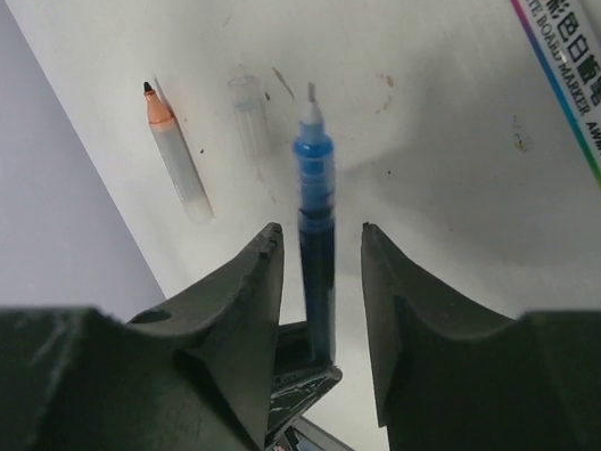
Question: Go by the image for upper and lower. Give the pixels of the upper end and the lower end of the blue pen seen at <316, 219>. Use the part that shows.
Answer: <313, 83> and <320, 362>

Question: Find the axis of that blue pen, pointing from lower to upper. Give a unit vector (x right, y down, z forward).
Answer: (-0.05, -0.67, -0.74)

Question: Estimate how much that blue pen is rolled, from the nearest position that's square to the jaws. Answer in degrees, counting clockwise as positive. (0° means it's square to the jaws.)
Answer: 0

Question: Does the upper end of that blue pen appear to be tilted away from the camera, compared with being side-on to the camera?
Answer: no

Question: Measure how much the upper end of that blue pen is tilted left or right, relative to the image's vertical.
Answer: 2° left

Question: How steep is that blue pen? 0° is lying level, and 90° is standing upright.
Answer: 2°

